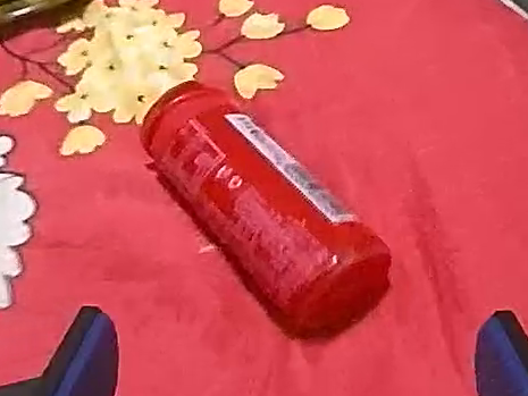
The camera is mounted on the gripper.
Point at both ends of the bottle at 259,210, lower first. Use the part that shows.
355,323 and 164,95
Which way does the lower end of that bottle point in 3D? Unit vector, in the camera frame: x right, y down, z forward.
(0.54, 0.63, -0.55)
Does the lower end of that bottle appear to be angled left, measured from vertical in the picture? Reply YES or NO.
NO
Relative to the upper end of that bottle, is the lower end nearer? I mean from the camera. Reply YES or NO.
YES
